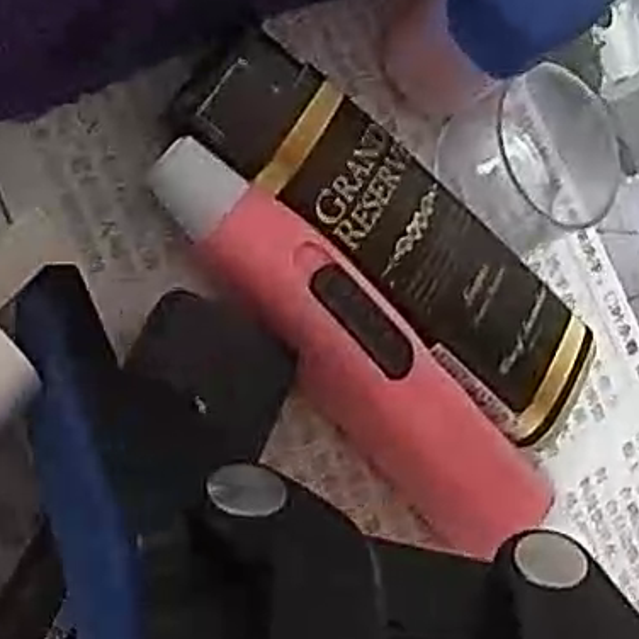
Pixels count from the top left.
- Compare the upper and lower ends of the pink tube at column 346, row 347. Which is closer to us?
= The upper end.
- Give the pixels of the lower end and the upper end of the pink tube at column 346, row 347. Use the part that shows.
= column 516, row 544 and column 167, row 151
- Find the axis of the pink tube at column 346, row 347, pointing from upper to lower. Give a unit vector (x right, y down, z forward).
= x=0.66, y=0.72, z=0.20
